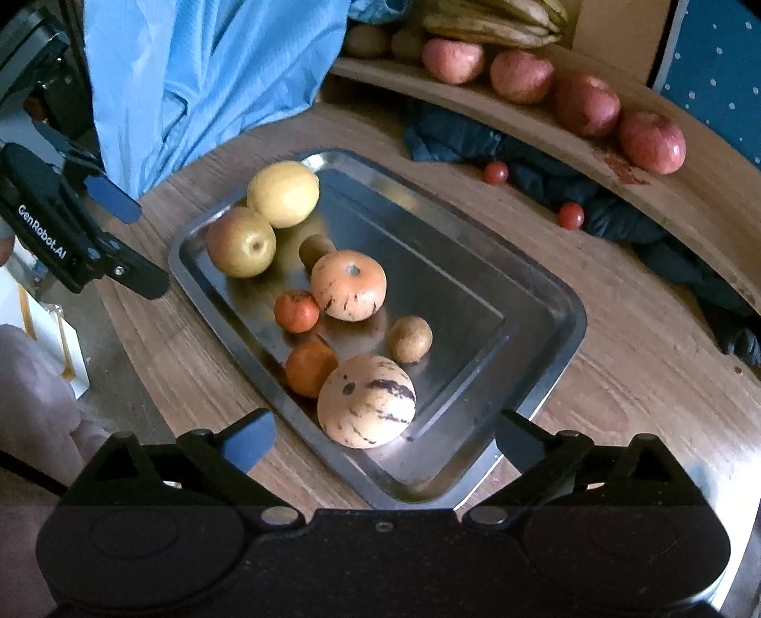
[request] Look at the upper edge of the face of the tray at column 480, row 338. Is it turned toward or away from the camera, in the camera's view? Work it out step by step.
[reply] Normal (right, down, forward): x=-0.03, y=-0.54, z=-0.84
Result: away
